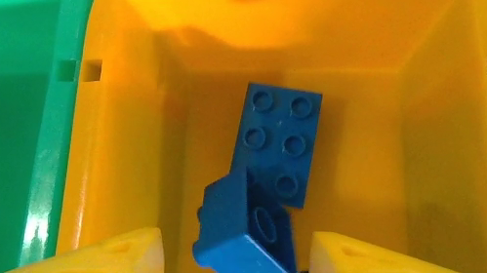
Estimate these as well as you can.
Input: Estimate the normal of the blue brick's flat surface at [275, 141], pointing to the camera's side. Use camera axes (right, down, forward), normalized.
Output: (-0.10, -0.16, -0.98)
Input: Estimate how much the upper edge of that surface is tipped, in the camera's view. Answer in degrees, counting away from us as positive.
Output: 9
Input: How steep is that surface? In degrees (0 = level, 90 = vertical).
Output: 4°.
